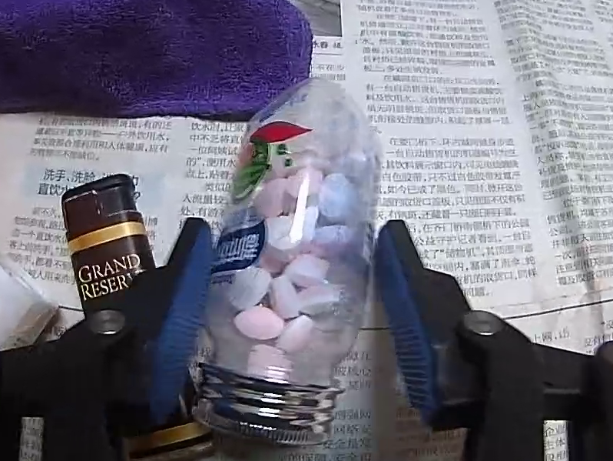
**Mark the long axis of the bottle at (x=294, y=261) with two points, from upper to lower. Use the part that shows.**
(x=327, y=80) and (x=258, y=438)

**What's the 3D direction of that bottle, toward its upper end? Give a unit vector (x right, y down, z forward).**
(0.17, -0.96, 0.21)

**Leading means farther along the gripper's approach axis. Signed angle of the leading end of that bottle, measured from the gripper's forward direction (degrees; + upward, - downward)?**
49

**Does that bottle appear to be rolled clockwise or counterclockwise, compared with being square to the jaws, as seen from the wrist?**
CW.

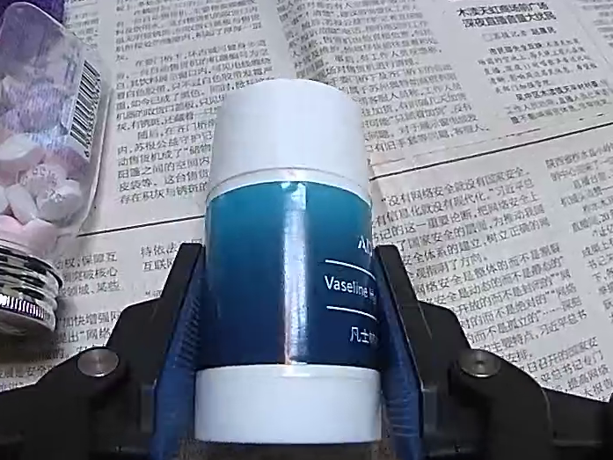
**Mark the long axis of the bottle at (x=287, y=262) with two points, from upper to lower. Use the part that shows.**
(x=291, y=79) and (x=282, y=443)

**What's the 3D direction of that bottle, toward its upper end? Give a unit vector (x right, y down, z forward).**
(0.01, -0.92, 0.40)

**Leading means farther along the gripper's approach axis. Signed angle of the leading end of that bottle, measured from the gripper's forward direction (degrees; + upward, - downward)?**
40

